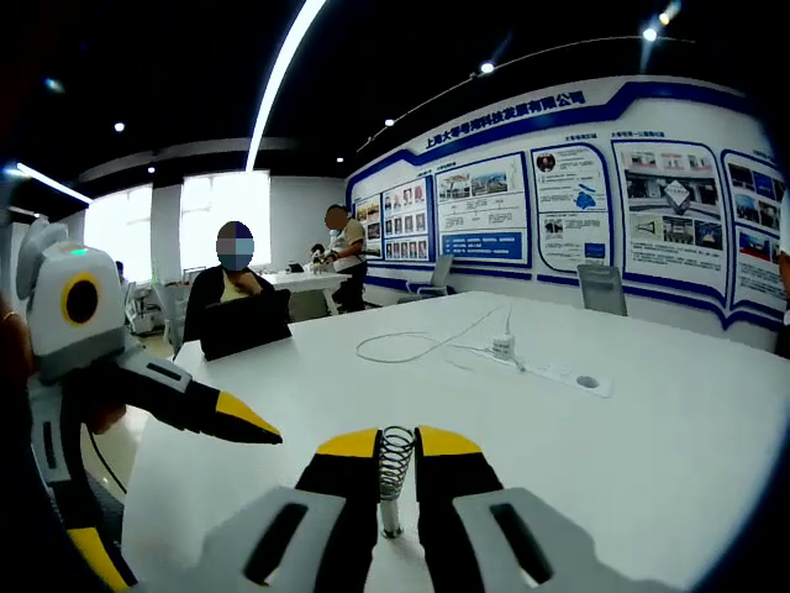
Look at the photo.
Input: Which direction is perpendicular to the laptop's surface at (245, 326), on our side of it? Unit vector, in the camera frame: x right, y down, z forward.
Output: [0.79, 0.27, -0.55]
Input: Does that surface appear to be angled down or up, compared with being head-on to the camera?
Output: down
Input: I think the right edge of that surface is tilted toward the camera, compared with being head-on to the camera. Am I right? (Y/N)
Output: N
